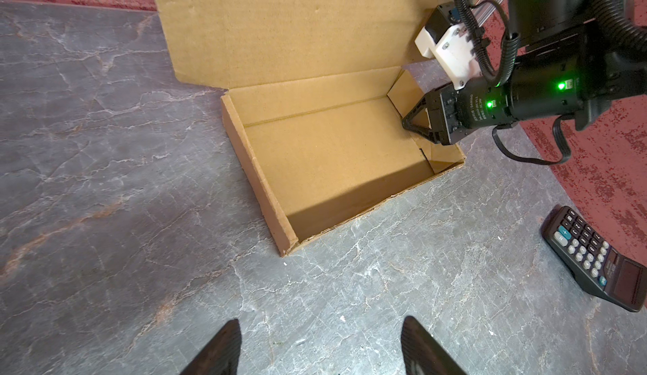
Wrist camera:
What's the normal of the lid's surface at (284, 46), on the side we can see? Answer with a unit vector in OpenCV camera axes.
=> x=0.47, y=0.84, z=-0.27
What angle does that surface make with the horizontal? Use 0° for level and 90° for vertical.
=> 88 degrees.
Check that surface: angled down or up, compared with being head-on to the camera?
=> Down.
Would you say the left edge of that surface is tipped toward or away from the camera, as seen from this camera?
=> Toward.
